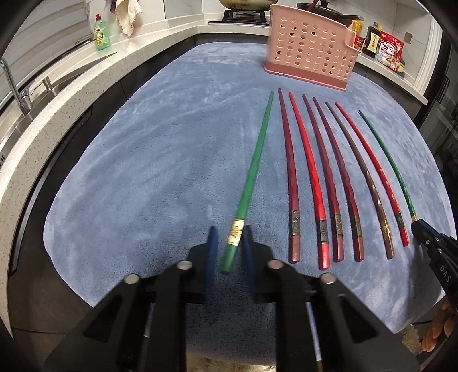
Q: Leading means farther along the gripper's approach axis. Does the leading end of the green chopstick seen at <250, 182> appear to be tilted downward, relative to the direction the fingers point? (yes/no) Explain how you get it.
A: Ends: upper <272, 90>; lower <223, 273>
Axis, lower to upper (right, down, forward): (0.28, -0.82, 0.50)
Fingers: (-0.01, -0.27, 0.96)
Result: No.
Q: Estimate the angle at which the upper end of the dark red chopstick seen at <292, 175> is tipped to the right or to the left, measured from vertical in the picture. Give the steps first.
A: Ends: upper <279, 88>; lower <294, 263>
Result: Left by 5°.
